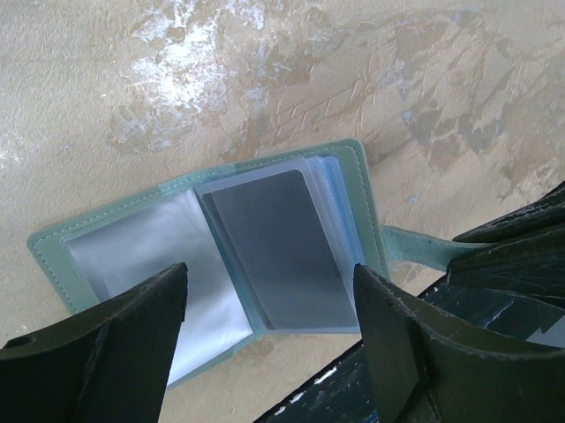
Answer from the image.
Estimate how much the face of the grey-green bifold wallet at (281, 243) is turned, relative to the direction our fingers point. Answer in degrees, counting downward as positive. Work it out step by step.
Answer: Normal (right, down, forward): x=-0.32, y=0.43, z=-0.85
Fingers: x=0.00, y=-0.74, z=0.67
Result: -21
